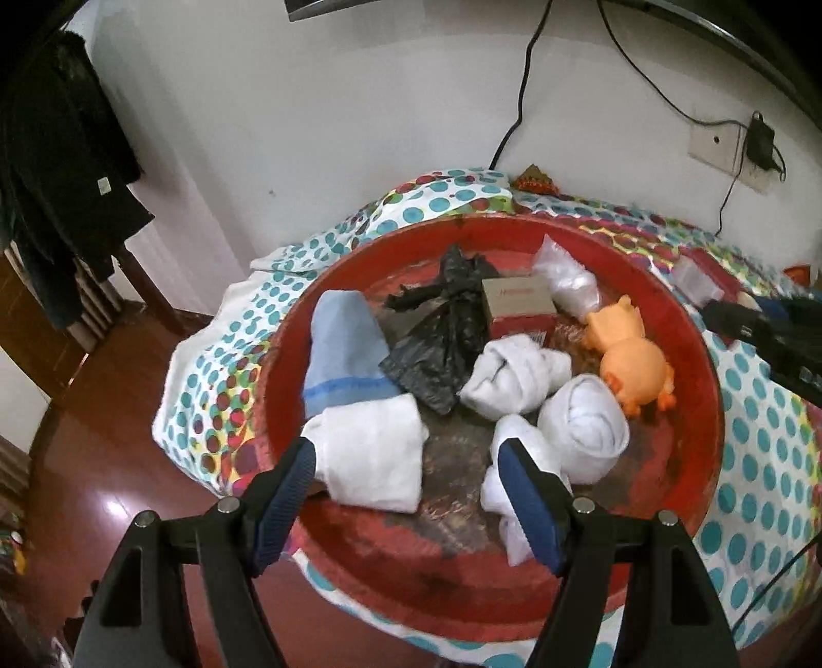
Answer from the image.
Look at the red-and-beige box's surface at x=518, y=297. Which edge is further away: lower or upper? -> Upper
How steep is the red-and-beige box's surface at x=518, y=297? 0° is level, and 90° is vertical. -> 4°
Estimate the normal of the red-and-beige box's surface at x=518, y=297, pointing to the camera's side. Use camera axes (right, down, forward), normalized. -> (-0.07, -0.65, -0.76)
